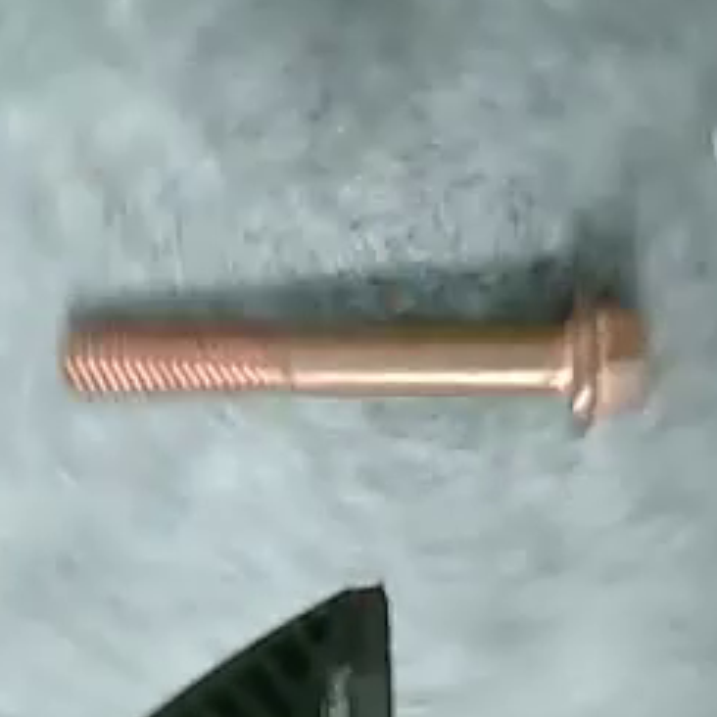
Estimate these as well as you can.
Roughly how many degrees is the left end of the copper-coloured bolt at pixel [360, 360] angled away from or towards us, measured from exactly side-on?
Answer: 4° away.
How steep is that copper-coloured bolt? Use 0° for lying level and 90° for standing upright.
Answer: 2°.
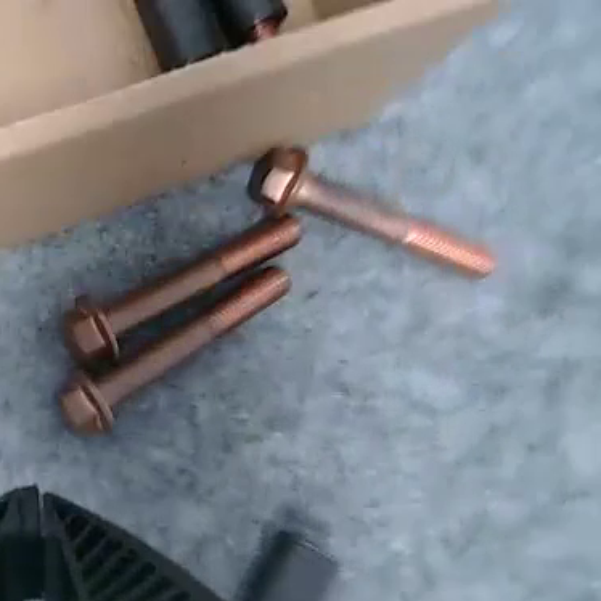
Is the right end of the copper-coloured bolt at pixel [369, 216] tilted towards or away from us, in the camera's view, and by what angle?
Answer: 23° away.
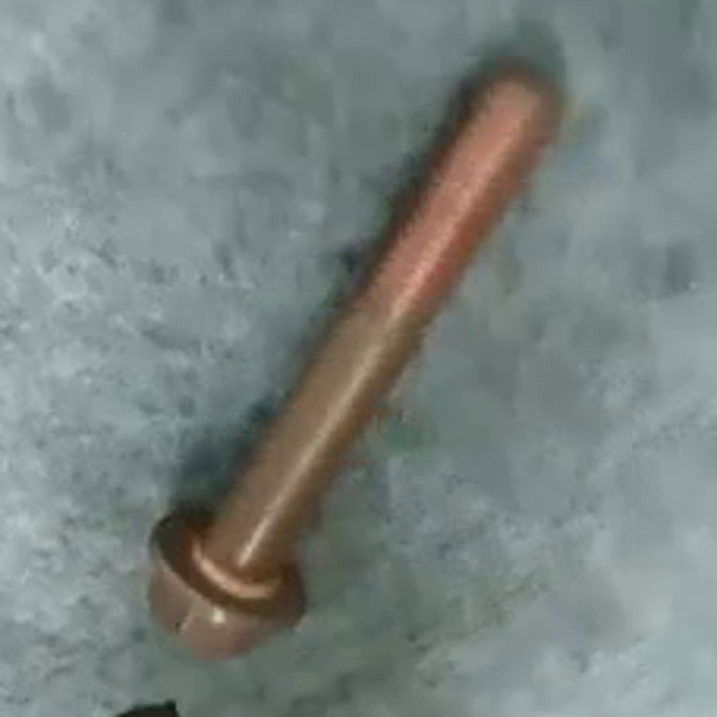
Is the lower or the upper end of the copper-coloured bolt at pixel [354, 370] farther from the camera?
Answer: Lower.
